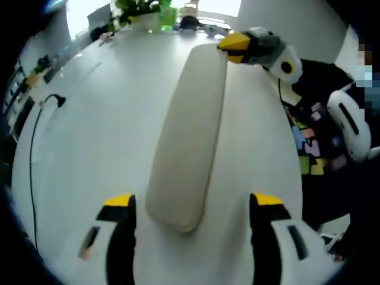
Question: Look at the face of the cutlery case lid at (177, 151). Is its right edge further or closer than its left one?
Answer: Closer.

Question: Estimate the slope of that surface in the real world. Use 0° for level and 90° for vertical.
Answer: 22°.

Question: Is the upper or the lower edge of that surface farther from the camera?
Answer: Upper.

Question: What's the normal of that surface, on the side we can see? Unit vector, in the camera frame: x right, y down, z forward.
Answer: x=-0.28, y=-0.27, z=-0.92

